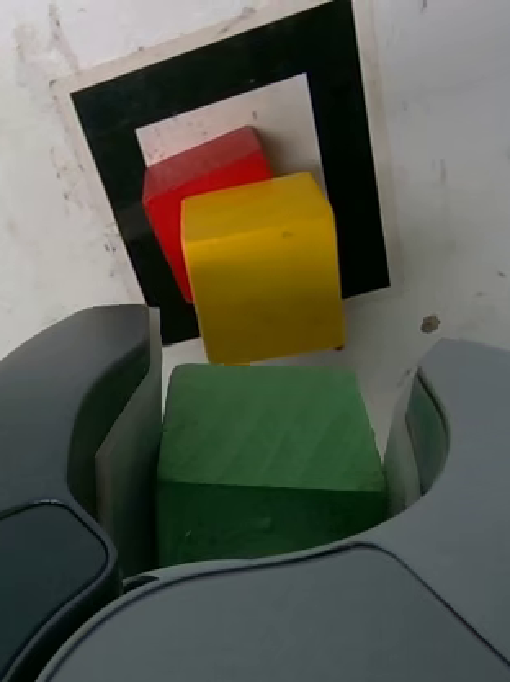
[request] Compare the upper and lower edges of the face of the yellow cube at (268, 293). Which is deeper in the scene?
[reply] Lower.
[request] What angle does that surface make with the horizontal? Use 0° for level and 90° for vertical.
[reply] 1 degree.
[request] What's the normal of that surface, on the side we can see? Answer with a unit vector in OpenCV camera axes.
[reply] (0.11, 0.51, -0.85)
